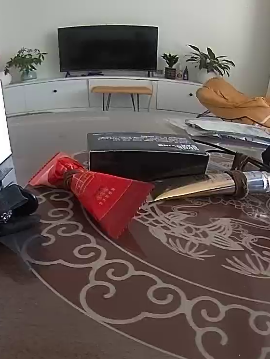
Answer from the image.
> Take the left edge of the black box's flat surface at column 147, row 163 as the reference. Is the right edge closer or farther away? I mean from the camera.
Farther away
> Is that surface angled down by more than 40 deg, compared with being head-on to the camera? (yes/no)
No
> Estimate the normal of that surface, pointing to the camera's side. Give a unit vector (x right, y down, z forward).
(0.15, 0.43, -0.89)
